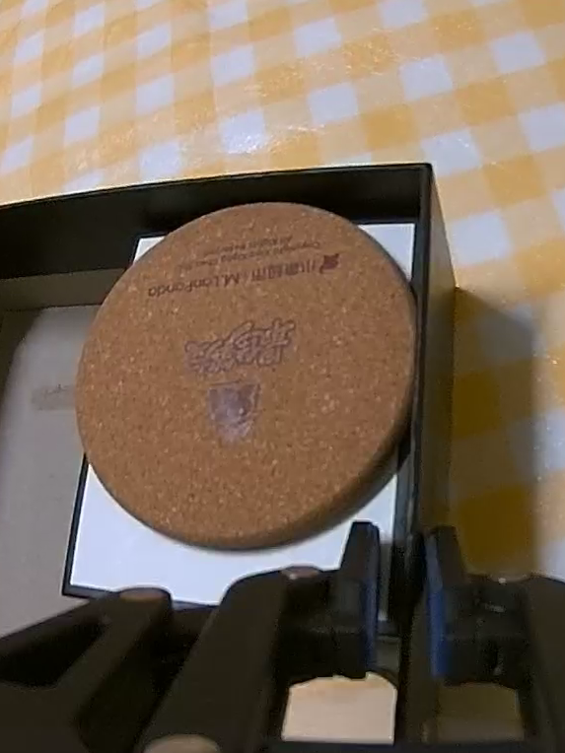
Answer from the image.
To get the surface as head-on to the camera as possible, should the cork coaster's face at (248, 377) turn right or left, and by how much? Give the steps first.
Normal (right, down, forward): [-0.31, -0.36, -0.88]
Result: turn it right by 22°

